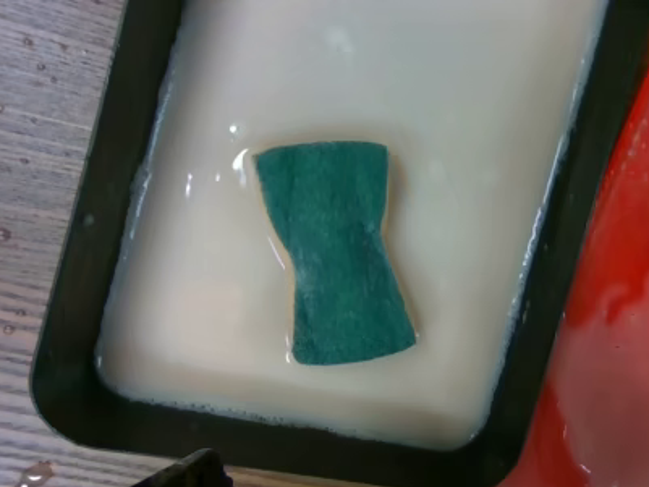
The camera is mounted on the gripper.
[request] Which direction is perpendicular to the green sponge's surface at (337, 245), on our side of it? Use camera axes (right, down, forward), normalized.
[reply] [-0.03, 0.01, -1.00]
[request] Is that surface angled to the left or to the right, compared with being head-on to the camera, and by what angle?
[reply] left by 1°
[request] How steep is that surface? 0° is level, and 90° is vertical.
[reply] 3°
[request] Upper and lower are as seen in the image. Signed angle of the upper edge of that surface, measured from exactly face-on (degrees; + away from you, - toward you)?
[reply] -1
